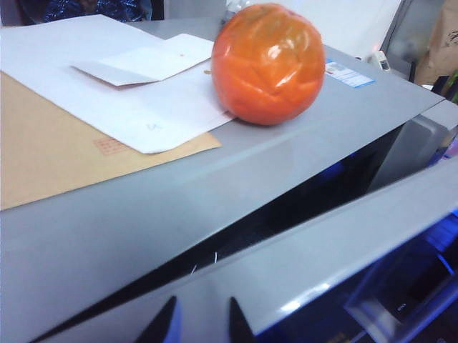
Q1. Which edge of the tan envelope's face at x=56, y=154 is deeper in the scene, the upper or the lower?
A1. upper

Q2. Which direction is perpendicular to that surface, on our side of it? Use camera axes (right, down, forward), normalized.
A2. [0.17, -0.76, -0.63]

